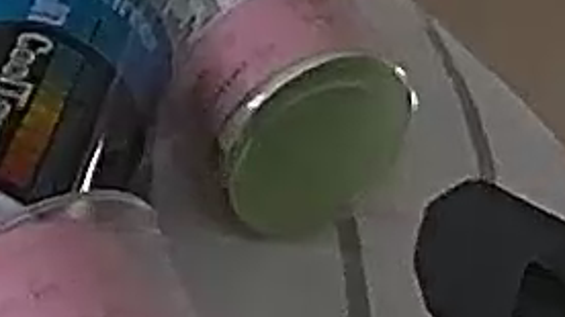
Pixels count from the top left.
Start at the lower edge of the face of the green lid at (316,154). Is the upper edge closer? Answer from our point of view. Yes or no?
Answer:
Yes
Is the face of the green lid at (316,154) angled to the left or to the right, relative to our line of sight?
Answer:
To the right
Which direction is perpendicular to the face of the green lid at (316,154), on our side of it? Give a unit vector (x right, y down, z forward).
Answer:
x=0.43, y=0.60, z=-0.67
